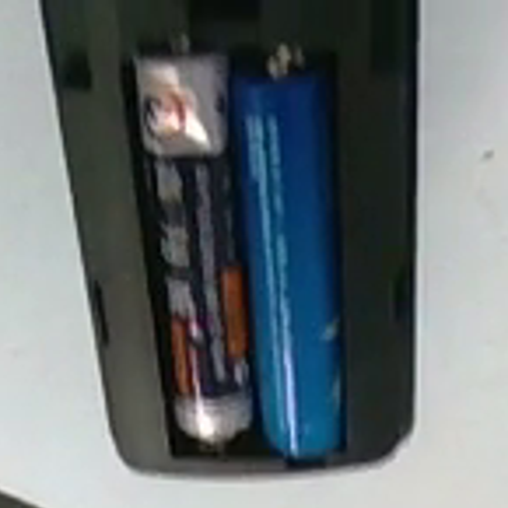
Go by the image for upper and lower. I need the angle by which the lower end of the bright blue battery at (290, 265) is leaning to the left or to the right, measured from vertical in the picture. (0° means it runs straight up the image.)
Right by 5°

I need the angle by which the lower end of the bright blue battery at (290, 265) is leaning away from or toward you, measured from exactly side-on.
Away by 21°

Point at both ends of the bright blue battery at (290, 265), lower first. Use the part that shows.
(307, 461) and (271, 48)

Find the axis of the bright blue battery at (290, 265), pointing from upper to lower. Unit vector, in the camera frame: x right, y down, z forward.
x=0.09, y=0.93, z=0.35

